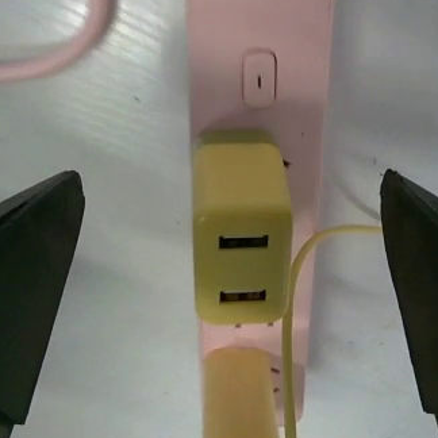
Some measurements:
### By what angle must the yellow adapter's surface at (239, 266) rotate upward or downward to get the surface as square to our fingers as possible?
Turn it 28 degrees downward

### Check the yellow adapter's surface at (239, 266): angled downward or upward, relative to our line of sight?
Downward

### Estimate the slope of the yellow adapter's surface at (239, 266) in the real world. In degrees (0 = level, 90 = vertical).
6 degrees

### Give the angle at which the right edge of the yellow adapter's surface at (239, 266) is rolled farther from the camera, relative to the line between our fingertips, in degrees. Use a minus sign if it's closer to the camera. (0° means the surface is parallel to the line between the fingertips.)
2

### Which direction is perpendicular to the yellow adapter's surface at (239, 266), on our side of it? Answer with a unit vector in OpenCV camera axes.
x=-0.03, y=0.54, z=-0.84

